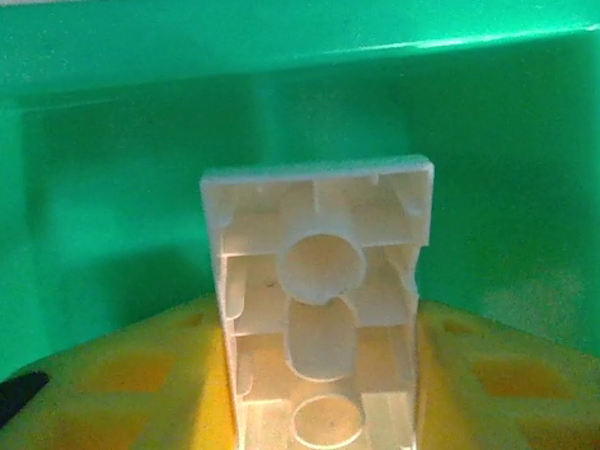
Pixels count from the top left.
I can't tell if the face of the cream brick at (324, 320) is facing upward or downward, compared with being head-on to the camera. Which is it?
down

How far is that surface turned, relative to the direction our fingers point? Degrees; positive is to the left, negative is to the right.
-2

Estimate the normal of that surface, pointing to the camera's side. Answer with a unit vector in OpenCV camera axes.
[-0.03, 0.24, -0.97]

